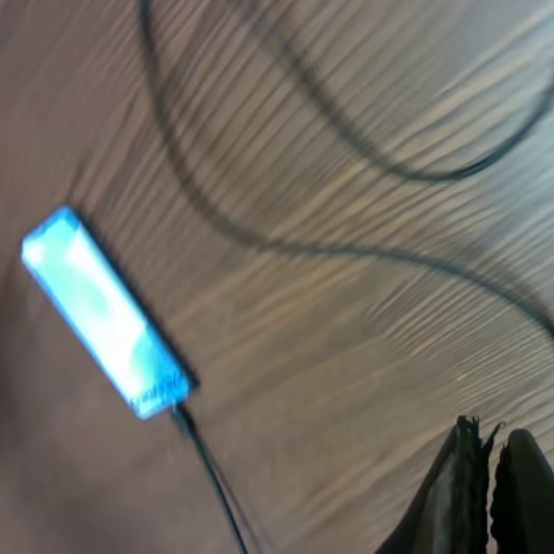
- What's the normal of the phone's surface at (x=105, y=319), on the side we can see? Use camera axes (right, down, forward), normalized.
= (-0.64, 0.34, -0.69)
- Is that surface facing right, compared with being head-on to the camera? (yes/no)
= No.
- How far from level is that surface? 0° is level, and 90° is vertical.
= 2°.
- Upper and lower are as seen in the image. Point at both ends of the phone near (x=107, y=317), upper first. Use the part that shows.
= (x=36, y=217) and (x=171, y=407)
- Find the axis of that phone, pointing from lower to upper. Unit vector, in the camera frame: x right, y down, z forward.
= (-0.51, -0.86, 0.04)
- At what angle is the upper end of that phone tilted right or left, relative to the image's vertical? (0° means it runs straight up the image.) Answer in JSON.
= {"direction": "left", "degrees": 35}
